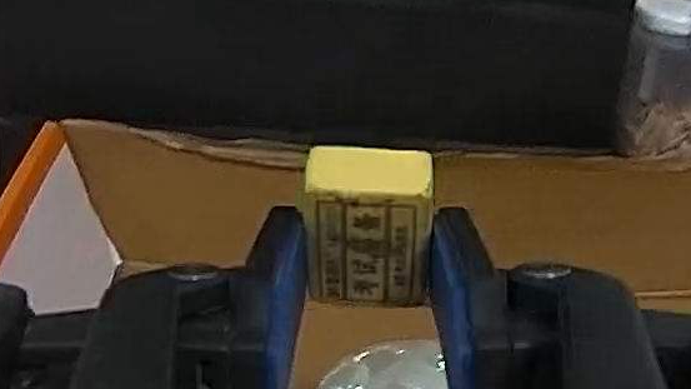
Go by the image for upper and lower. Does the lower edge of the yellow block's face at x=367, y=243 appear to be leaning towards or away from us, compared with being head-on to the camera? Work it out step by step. Normal (right, down, forward): x=-0.10, y=0.48, z=-0.87
Result: Away
